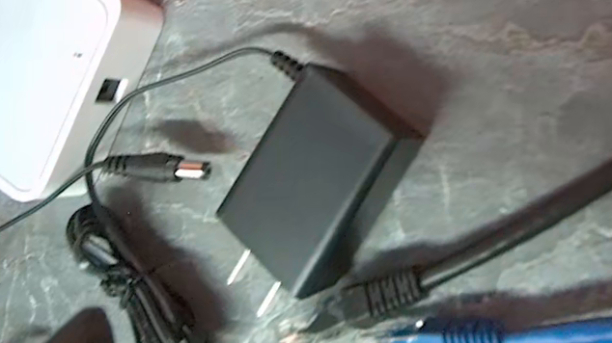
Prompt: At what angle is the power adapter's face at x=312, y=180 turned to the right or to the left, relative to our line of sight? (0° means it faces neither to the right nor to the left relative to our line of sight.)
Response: left by 27 degrees

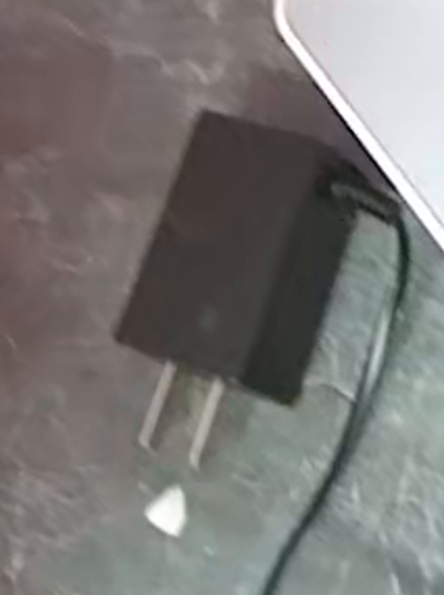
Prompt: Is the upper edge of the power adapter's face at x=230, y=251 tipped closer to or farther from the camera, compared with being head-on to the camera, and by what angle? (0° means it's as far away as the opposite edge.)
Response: farther by 17 degrees

